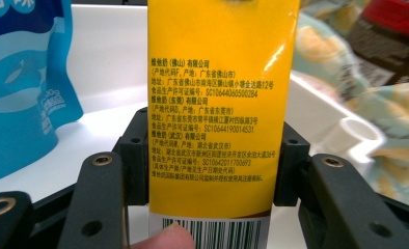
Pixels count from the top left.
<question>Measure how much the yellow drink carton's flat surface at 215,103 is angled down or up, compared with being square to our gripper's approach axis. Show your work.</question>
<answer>Normal (right, down, forward): [0.07, 0.23, -0.97]
Fingers: [-0.07, -0.30, 0.95]
Result: 4 degrees up</answer>
